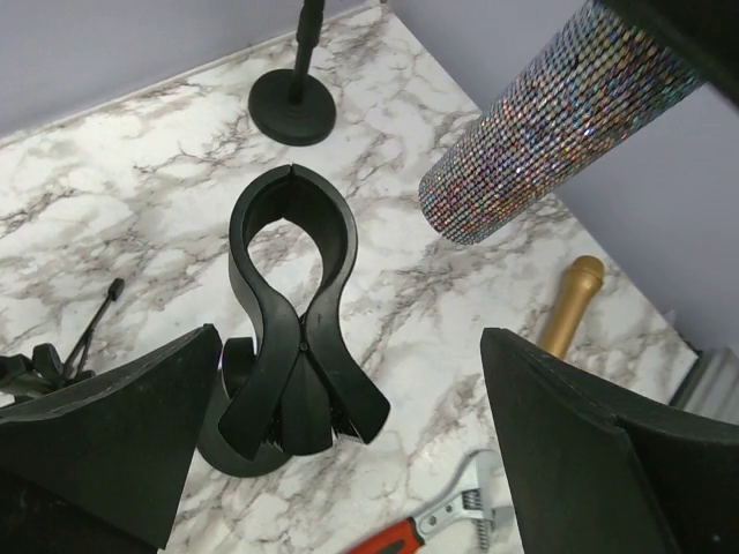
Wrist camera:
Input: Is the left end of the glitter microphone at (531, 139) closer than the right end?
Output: Nope.
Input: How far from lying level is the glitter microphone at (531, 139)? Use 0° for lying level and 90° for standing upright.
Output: 79°.
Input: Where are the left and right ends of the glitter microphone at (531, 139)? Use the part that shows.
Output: (433, 226) and (658, 27)
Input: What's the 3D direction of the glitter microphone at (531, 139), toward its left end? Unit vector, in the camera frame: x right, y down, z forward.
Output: x=-0.45, y=0.41, z=0.80
